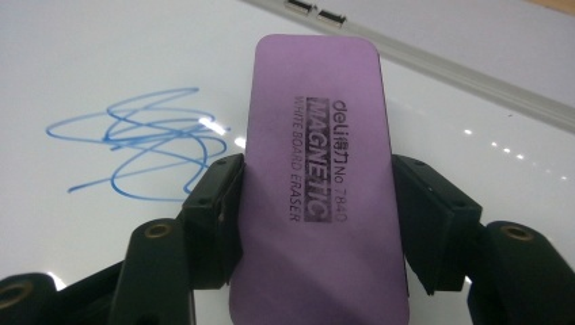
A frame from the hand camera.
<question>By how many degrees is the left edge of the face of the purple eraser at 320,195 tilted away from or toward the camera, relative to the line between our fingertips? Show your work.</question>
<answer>Normal (right, down, forward): x=-0.04, y=-0.34, z=-0.94
Line between the fingertips: x=1.00, y=0.01, z=0.01
Result: away by 3°</answer>
